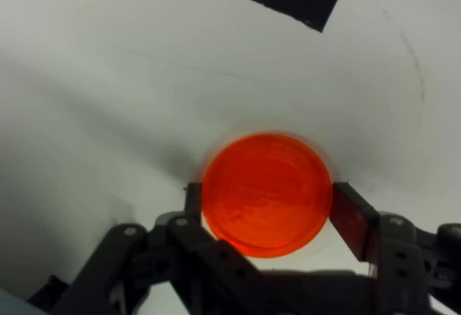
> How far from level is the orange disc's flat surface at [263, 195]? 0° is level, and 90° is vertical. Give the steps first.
Normal (right, down, forward): [0.05, 0.05, -1.00]
Up: [0.03, 0.22, -0.98]
Result: 10°
